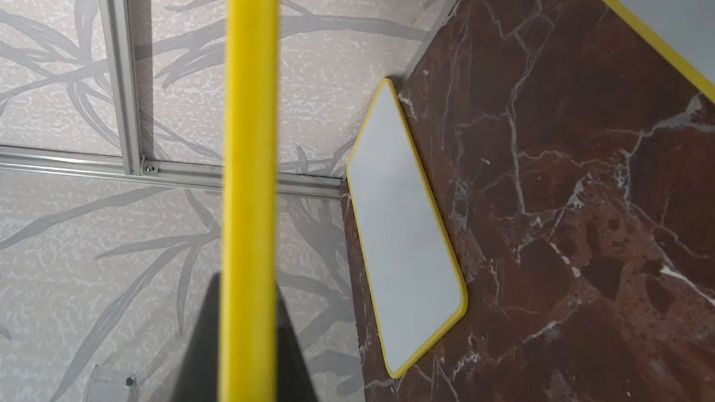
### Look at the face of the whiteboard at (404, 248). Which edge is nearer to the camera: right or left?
Right.

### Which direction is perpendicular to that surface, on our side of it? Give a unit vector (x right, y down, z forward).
(-0.94, -0.04, -0.35)

